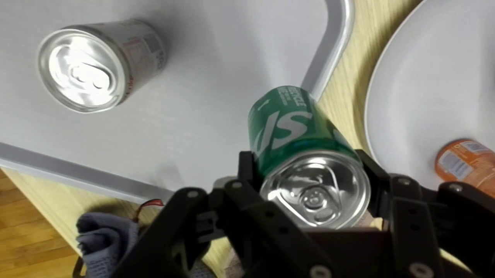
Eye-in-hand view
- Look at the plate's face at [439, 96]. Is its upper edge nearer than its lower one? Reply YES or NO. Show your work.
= Normal (right, down, forward): x=0.04, y=0.43, z=-0.90
Result: YES
